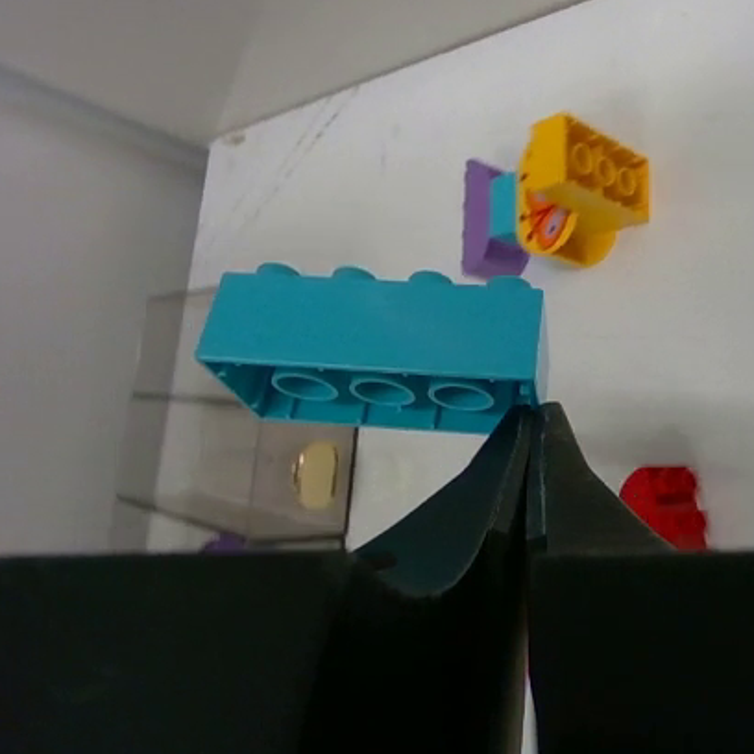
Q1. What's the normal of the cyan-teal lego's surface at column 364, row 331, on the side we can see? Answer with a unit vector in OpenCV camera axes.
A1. [-0.20, -0.43, -0.88]

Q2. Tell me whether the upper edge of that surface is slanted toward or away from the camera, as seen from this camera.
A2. away

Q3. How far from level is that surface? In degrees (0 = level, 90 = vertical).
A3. 44°

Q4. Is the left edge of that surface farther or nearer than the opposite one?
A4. farther

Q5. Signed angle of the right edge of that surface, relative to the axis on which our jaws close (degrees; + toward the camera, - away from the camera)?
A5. -2

